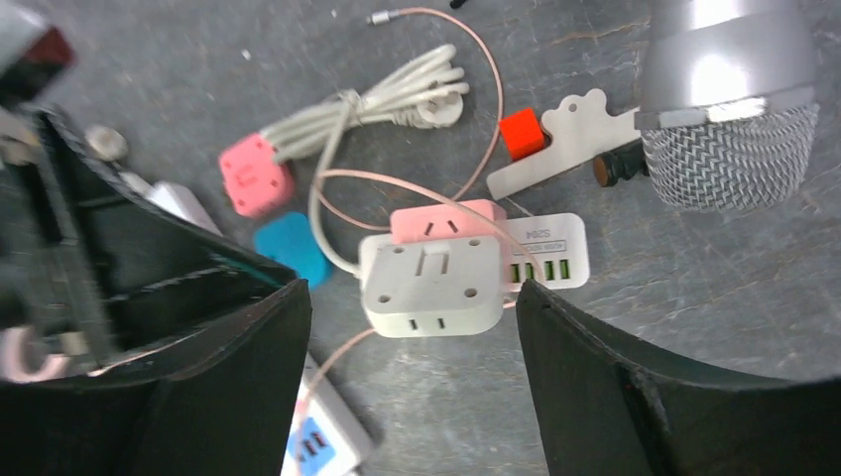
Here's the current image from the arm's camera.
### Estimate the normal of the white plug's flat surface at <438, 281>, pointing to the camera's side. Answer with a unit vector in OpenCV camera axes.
x=-0.18, y=-0.79, z=-0.58

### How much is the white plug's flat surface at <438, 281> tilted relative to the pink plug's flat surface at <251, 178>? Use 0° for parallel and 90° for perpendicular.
46 degrees

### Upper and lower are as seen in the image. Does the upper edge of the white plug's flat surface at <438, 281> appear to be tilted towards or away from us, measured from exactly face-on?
away from us

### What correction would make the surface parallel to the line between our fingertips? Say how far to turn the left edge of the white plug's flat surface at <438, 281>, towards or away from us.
turn it 11 degrees towards us

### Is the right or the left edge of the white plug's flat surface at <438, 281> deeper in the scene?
the left edge

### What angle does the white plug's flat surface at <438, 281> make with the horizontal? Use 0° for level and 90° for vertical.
46 degrees

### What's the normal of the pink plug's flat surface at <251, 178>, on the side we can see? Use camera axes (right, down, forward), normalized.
x=-0.28, y=-0.11, z=-0.95

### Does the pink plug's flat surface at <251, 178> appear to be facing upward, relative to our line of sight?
yes

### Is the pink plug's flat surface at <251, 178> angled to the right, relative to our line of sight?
no

